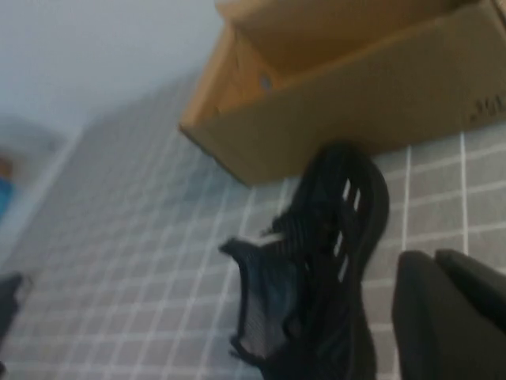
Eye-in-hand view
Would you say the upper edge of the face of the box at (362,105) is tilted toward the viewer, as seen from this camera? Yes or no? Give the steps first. Normal (right, down, forward): x=-0.17, y=0.85, z=-0.50
Result: Yes
